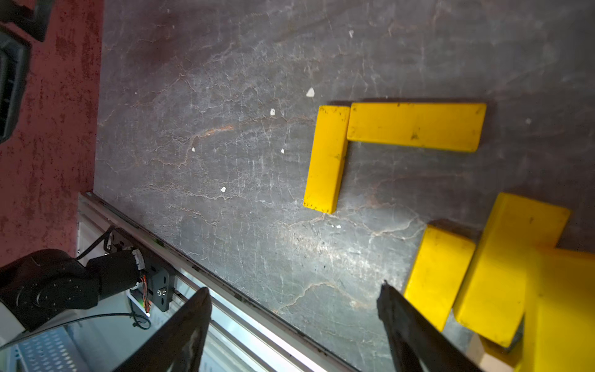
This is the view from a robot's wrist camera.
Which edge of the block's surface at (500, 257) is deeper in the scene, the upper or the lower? Lower
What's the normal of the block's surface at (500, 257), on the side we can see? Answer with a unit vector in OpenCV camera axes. x=-0.42, y=0.08, z=-0.90
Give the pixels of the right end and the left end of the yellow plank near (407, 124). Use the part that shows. (482, 129) and (348, 121)
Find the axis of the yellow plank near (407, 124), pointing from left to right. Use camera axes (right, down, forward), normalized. x=0.86, y=0.20, z=-0.47
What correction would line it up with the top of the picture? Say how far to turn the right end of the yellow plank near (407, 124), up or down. Turn it up by 4°
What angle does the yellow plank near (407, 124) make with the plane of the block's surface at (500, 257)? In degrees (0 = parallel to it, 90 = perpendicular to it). 4°
